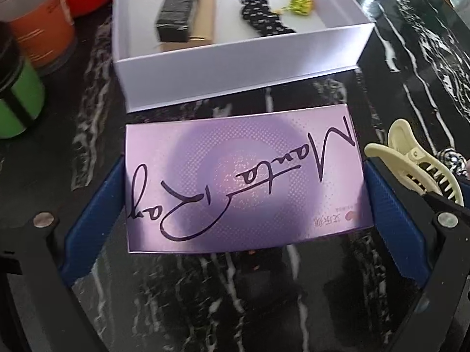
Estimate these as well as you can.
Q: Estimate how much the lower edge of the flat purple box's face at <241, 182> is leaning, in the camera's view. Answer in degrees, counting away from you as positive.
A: -6
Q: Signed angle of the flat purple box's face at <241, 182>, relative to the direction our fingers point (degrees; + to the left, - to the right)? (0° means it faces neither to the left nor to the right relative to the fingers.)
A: -1
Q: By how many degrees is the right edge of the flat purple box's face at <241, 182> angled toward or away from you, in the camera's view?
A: 2 deg away
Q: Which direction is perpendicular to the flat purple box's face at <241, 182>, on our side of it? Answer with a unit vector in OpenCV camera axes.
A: (0.01, -0.13, -0.99)
